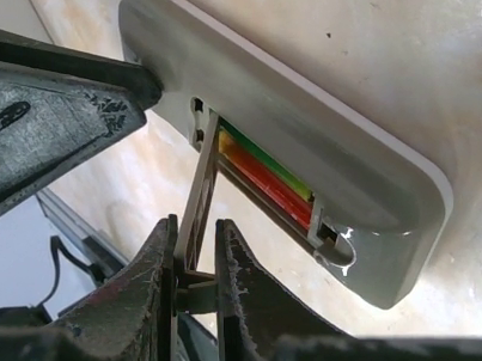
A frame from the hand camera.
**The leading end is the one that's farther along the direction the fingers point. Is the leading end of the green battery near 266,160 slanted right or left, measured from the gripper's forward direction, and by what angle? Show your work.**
Ends: left 221,122; right 312,198
Axis, right to left (right, down, forward): [-0.58, -0.54, 0.61]
Fingers: [-0.03, -0.79, 0.61]
Result: 34° left

